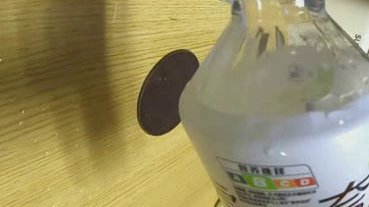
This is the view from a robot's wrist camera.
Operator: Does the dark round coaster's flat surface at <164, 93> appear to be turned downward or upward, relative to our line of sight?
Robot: Down.
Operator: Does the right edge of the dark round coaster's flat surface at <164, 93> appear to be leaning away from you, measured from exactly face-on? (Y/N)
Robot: Y
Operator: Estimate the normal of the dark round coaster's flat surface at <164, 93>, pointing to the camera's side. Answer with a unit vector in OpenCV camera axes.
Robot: x=0.78, y=0.35, z=-0.52
